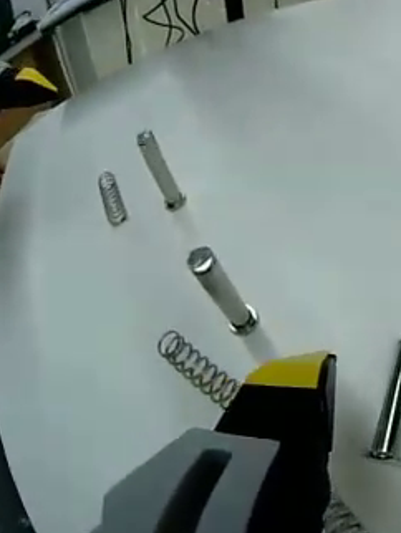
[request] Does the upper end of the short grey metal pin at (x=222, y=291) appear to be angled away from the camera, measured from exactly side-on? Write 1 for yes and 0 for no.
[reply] 0
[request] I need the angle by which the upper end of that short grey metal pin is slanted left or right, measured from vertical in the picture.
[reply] 35 degrees left
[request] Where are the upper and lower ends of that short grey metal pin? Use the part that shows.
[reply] (x=194, y=249) and (x=251, y=331)
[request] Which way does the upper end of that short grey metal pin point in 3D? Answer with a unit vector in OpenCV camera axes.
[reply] (-0.37, -0.53, -0.76)
